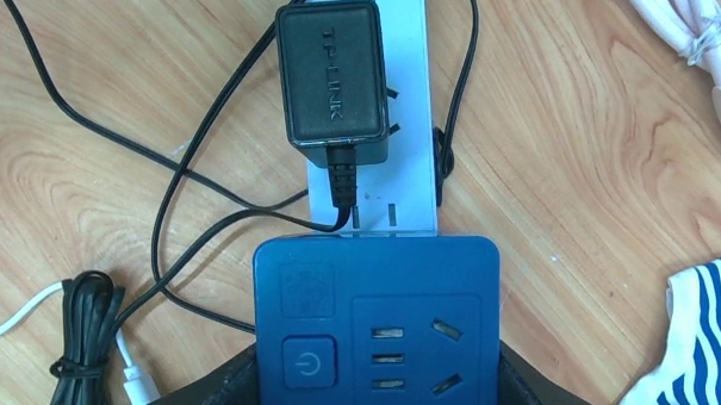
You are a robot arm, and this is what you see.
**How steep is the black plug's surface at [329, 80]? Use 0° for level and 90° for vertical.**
3 degrees.

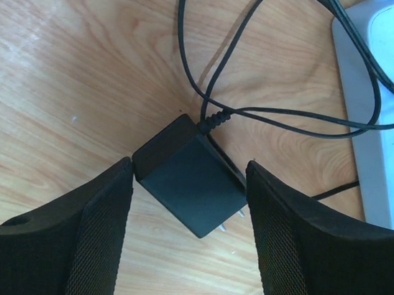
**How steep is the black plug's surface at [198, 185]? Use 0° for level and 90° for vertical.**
4 degrees.

